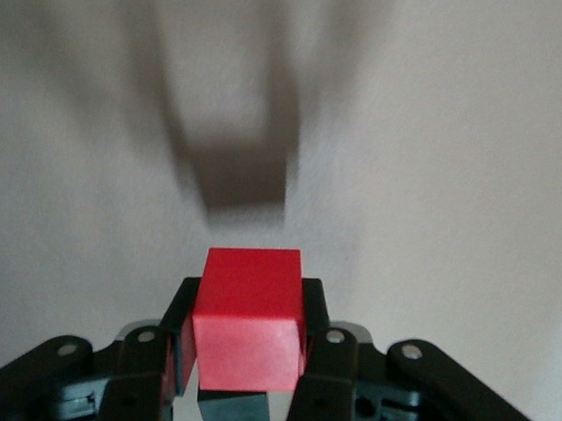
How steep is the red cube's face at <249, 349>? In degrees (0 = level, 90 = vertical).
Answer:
13°
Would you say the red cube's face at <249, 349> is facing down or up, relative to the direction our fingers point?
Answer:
Down
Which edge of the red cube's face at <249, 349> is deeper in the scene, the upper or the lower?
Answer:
Lower
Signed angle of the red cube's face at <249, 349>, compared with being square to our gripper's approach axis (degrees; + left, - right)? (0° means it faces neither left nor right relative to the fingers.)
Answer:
2
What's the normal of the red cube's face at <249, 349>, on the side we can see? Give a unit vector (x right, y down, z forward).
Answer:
[-0.03, 0.44, -0.90]
